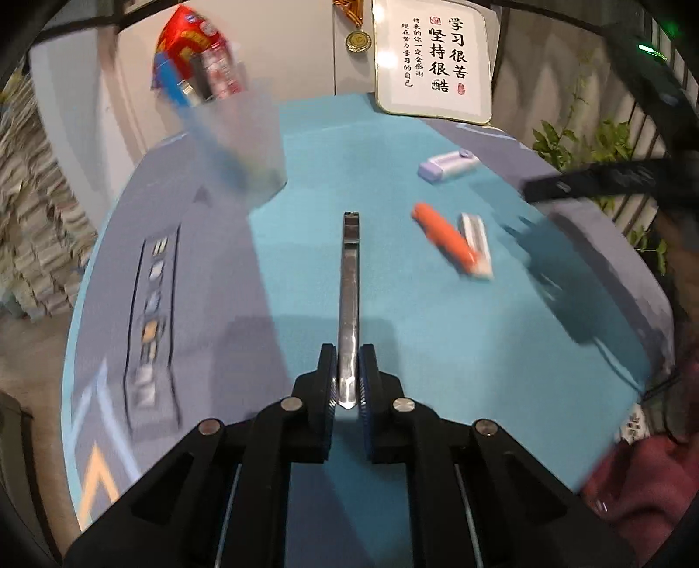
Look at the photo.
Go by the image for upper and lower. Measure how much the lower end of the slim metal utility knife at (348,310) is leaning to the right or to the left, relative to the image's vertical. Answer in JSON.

{"direction": "left", "degrees": 1}

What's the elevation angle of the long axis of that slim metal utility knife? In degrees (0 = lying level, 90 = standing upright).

2°

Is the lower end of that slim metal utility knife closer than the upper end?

yes

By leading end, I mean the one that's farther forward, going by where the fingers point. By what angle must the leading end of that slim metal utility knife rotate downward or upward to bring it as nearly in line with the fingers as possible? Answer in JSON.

{"turn": "down", "degrees": 40}

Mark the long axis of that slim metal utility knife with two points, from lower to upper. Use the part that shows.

(346,409) and (351,212)

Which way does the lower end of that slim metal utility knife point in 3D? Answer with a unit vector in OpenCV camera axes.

[-0.02, 0.82, -0.57]

